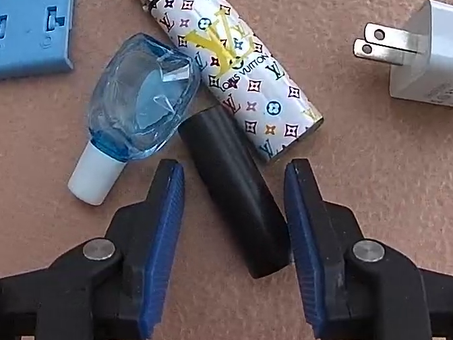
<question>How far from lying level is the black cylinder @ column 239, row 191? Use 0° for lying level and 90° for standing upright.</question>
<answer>4 degrees</answer>
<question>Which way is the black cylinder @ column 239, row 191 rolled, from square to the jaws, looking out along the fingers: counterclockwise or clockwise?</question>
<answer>counterclockwise</answer>
